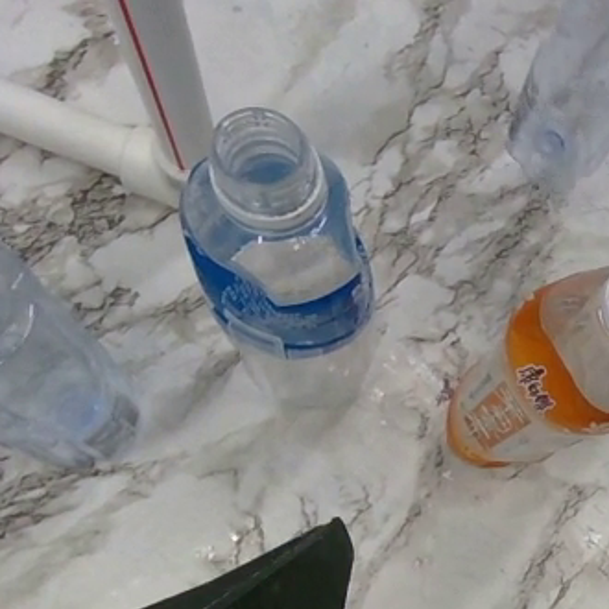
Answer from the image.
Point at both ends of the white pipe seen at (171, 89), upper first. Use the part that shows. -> (142, 0) and (197, 169)
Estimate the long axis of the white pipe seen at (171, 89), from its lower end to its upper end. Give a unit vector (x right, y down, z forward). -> [-0.02, -0.35, -0.94]
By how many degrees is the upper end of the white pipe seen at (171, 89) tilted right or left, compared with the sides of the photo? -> Left by 18 degrees.
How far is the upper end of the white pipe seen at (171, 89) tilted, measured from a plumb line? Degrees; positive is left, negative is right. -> 1
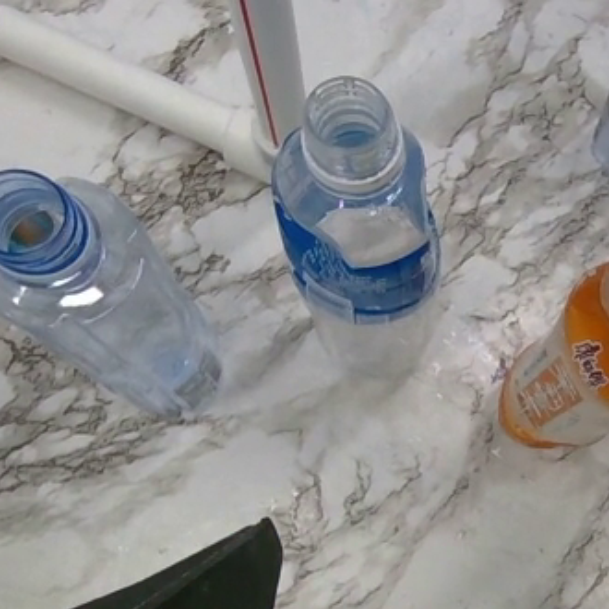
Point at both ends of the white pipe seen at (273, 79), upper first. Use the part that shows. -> (262, 0) and (284, 151)
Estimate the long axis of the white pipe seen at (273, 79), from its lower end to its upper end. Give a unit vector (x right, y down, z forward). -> [-0.04, -0.34, -0.94]
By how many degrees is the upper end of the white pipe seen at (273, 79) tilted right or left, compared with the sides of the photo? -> Left by 8 degrees.
